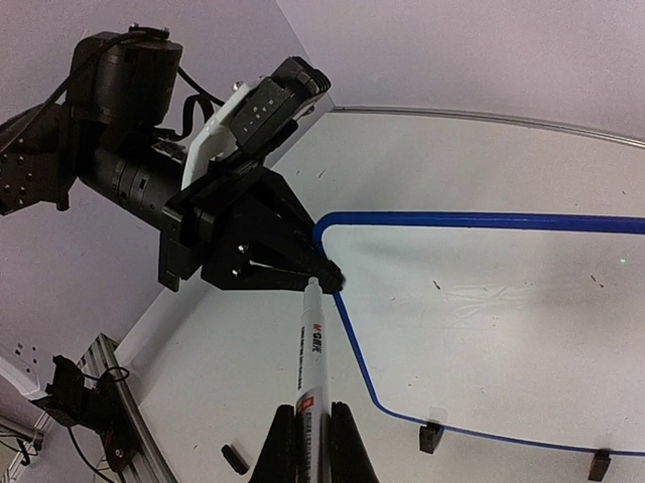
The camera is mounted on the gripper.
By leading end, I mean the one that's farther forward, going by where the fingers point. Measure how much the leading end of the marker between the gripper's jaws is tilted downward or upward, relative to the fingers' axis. Downward by 5°
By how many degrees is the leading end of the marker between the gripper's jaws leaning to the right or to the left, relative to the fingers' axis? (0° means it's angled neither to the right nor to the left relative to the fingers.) 0°
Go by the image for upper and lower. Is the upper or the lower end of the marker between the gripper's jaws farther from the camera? The upper end
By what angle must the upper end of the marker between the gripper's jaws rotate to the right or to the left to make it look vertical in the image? Turn it to the left by 1°
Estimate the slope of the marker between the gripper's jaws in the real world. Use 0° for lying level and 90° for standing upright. 22°
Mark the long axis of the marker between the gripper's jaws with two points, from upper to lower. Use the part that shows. 314,278 and 311,482
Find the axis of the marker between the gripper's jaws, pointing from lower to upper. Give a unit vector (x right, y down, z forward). x=-0.02, y=-0.36, z=0.93
